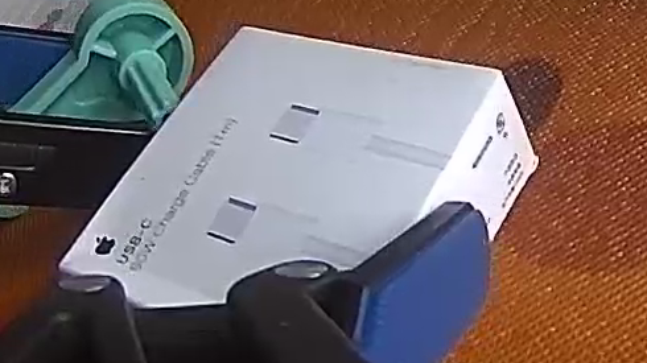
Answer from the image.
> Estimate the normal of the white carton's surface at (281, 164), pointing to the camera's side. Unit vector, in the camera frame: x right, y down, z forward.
(-0.37, -0.61, -0.70)
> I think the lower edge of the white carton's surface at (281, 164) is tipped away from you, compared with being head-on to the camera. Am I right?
no
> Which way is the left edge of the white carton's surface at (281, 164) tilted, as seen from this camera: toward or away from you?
away from me
